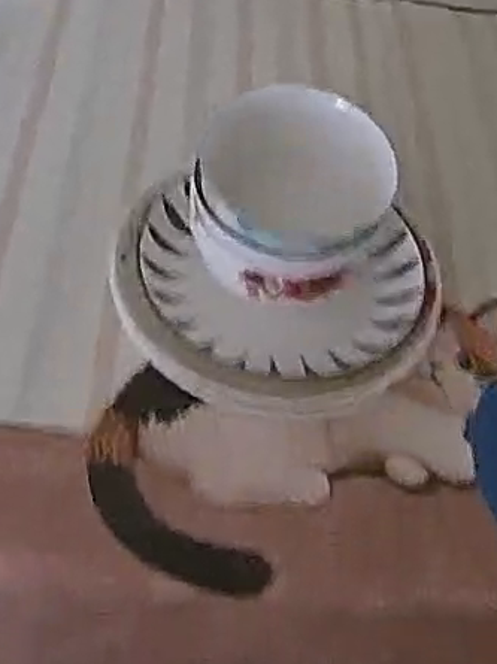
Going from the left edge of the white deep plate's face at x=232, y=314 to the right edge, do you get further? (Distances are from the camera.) Yep.
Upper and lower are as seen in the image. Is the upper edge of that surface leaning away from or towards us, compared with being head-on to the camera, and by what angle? 33 degrees away from us.
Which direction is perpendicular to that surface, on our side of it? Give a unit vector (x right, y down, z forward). [0.13, -0.52, -0.84]
